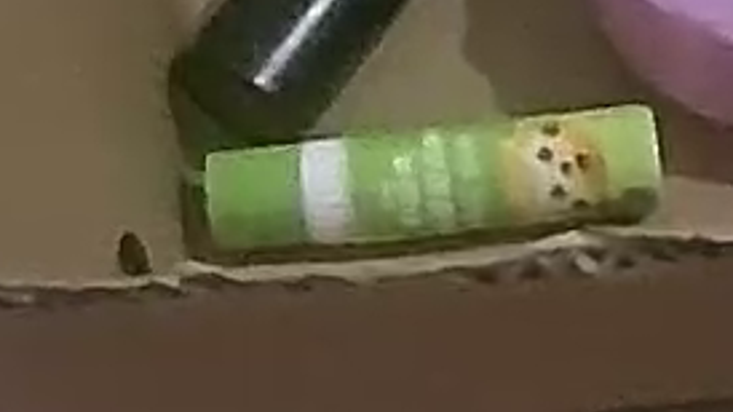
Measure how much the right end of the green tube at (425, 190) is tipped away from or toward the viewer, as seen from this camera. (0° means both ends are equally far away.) toward by 3 deg
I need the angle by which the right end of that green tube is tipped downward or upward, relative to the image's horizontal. up by 6 deg
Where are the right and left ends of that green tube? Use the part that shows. (662, 162) and (188, 213)
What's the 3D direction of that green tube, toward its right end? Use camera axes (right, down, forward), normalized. (0.99, -0.10, -0.09)
